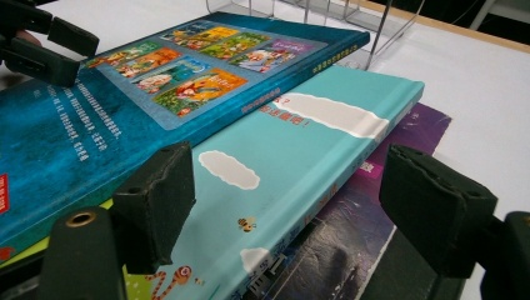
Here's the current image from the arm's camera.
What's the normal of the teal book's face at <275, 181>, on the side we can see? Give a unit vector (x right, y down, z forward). (-0.16, -0.74, -0.66)
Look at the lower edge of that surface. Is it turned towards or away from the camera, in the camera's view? towards the camera
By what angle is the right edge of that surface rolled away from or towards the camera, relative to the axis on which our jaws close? 10 deg towards the camera
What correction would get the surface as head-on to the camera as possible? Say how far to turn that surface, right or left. turn it 10 deg right
